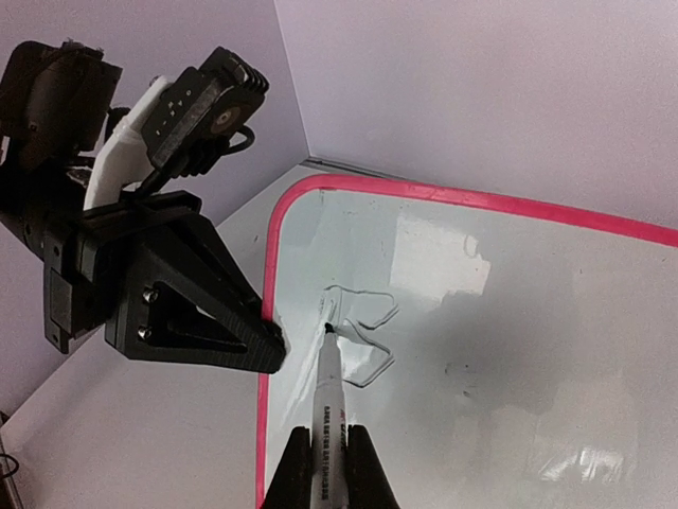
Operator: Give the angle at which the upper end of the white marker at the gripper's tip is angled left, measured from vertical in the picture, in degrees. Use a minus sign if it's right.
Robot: -1
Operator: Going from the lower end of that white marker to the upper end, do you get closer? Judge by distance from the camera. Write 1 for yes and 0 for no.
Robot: 0
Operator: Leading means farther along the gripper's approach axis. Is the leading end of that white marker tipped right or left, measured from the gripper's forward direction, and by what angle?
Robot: 0°
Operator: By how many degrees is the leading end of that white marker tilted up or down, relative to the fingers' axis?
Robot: 7° down
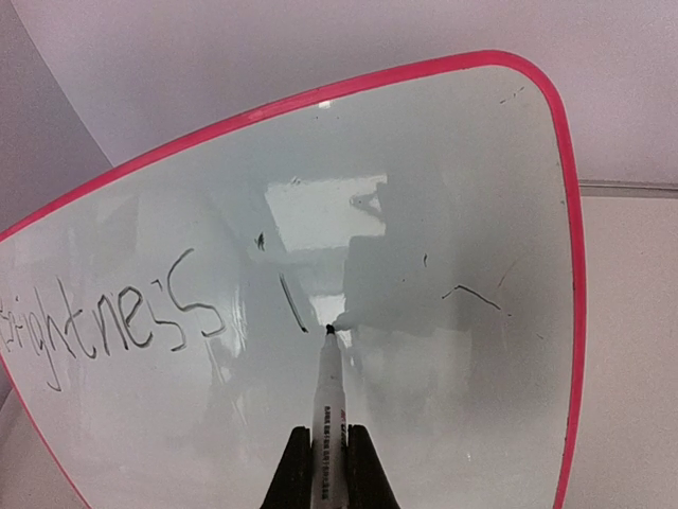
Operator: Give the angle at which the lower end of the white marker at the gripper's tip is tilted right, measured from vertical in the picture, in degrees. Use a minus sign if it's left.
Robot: -2
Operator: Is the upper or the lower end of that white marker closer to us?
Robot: The lower end
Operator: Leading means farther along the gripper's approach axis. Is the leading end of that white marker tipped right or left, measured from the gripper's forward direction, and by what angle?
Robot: 1° right
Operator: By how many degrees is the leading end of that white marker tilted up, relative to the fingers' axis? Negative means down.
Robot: -14
